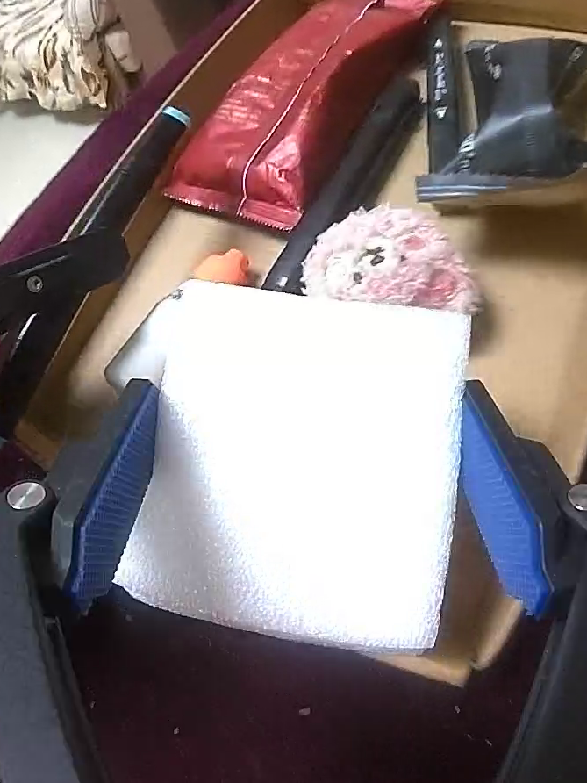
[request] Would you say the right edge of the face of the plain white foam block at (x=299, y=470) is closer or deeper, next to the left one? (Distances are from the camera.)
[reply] closer
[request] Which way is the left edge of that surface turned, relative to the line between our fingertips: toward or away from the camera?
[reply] away
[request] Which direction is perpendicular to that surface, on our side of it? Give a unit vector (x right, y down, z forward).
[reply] [-0.16, -0.23, -0.96]
